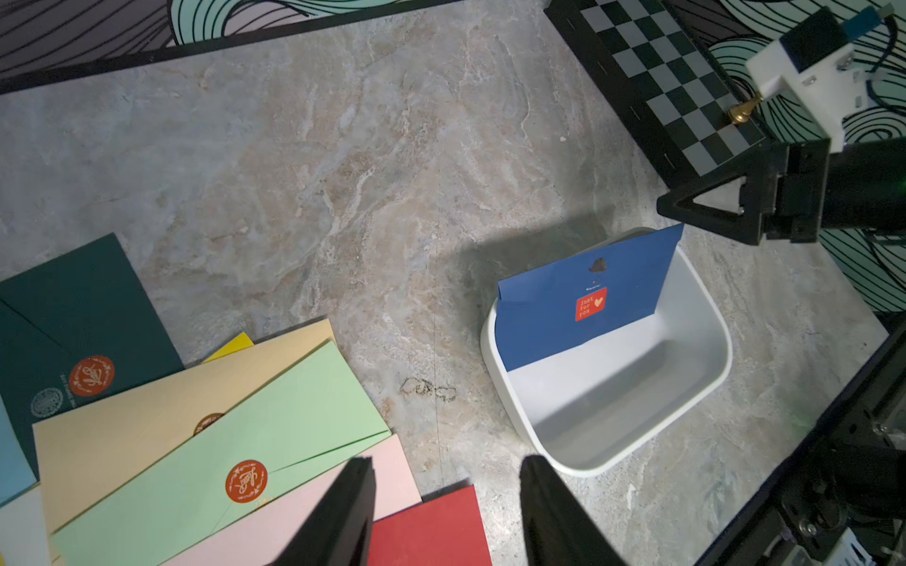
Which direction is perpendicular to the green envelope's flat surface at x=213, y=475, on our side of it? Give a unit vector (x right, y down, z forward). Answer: (0.19, -0.24, -0.95)
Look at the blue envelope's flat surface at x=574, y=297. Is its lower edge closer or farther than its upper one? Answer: farther
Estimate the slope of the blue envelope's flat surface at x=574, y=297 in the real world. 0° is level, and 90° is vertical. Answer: 47°
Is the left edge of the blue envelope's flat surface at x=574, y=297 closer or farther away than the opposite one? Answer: closer
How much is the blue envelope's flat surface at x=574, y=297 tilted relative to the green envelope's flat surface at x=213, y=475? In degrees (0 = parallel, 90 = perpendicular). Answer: 45°
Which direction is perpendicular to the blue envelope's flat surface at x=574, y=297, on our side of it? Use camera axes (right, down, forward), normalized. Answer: (0.38, 0.47, -0.79)
